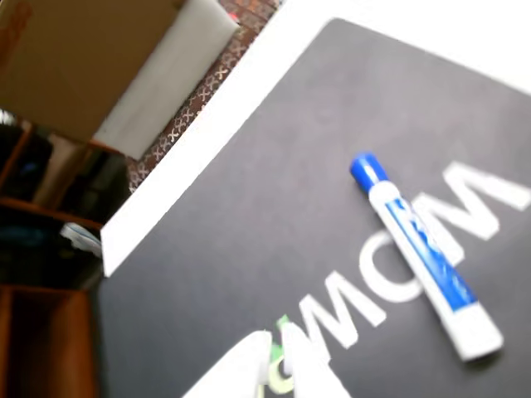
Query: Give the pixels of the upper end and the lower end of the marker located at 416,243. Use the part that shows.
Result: 357,156 and 487,354
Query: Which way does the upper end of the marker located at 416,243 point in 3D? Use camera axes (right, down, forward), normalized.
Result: [-0.25, -0.75, 0.62]
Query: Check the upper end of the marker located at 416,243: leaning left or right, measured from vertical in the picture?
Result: Left
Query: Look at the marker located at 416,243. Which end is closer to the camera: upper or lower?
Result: Lower
